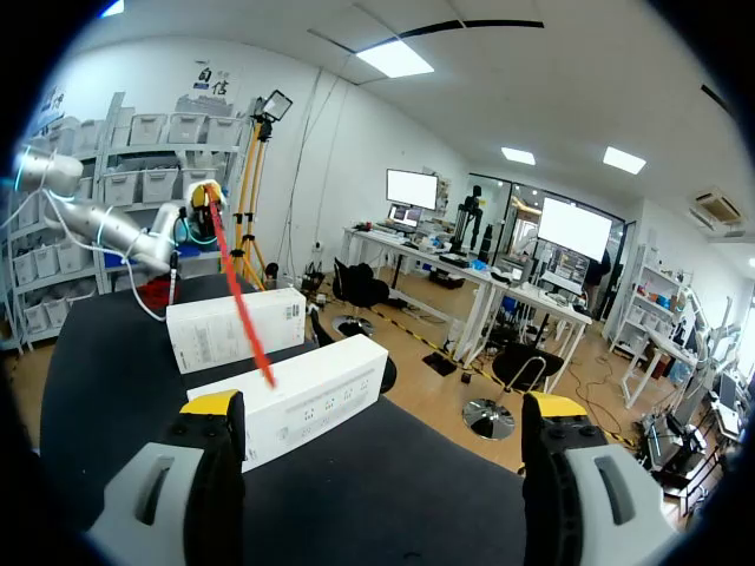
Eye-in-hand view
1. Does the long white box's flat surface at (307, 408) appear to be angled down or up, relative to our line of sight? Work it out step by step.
Normal (right, down, forward): [0.73, 0.31, -0.60]
Result: down
